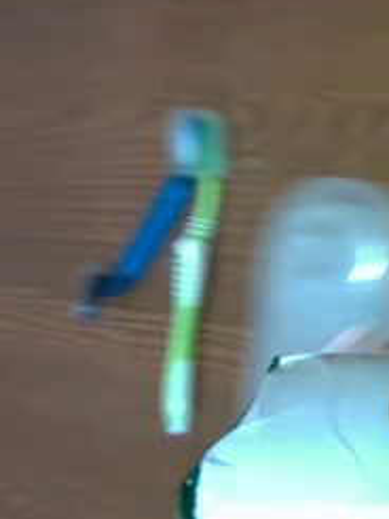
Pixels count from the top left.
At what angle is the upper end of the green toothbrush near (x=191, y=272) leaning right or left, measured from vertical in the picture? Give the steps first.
Ends: upper (x=213, y=112); lower (x=170, y=433)
Result: 8° right.
